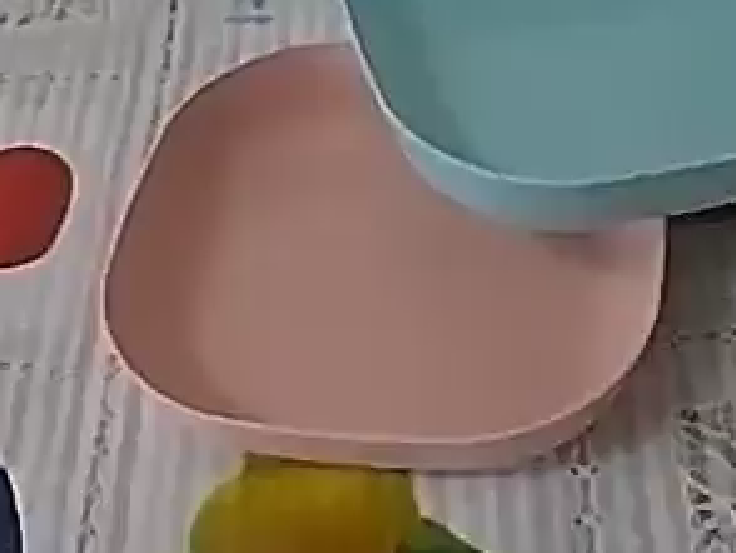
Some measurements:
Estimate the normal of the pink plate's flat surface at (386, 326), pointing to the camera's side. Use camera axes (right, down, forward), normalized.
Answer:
(-0.18, -0.61, -0.77)
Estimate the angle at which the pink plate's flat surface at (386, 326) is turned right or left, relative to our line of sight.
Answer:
left by 12°
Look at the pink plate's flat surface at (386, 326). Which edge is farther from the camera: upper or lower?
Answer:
the upper edge
